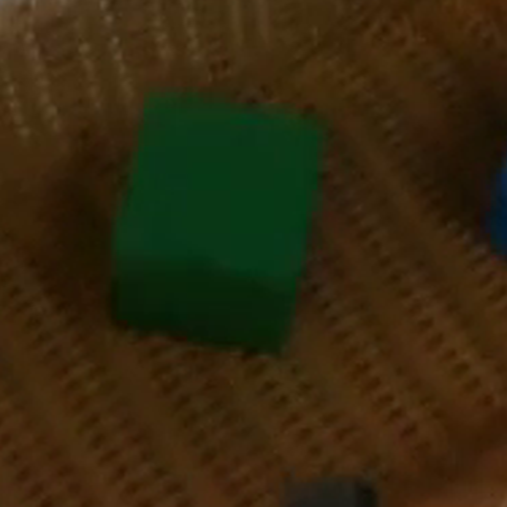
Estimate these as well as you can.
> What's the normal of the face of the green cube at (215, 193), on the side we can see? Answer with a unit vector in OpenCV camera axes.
[0.07, -0.44, -0.89]
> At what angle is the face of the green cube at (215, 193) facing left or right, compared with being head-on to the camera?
3 degrees right
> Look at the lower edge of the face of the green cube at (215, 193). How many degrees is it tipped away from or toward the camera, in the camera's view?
28 degrees toward
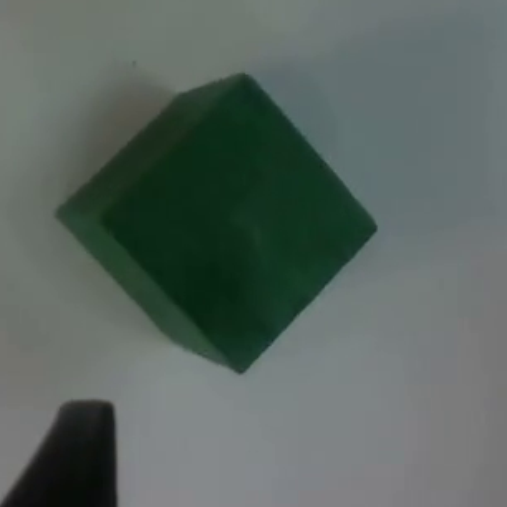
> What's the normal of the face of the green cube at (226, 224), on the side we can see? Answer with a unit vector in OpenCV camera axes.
[0.38, 0.00, -0.92]
